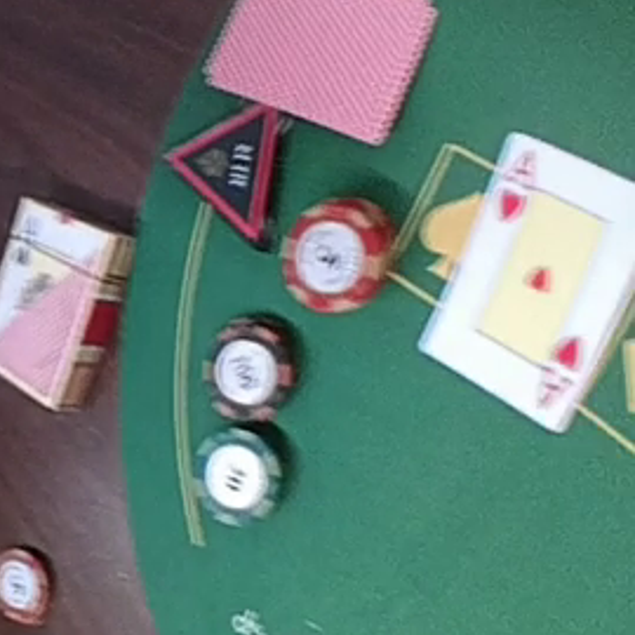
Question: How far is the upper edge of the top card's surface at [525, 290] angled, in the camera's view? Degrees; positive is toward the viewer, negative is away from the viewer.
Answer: -5

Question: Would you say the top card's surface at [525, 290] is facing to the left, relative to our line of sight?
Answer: Yep

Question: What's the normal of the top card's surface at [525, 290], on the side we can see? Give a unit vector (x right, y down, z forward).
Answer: (-0.41, -0.07, -0.91)

